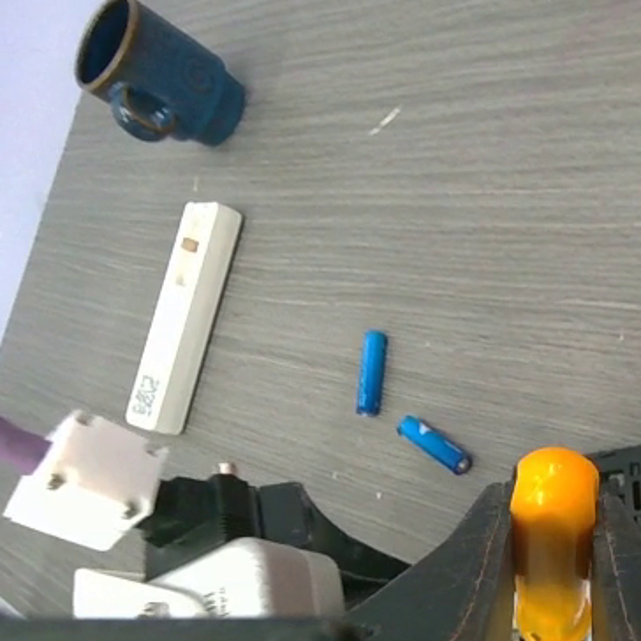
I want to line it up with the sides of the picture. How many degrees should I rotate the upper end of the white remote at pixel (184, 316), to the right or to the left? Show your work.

Ends: upper (216, 202); lower (153, 431)
Result: turn it 15° left

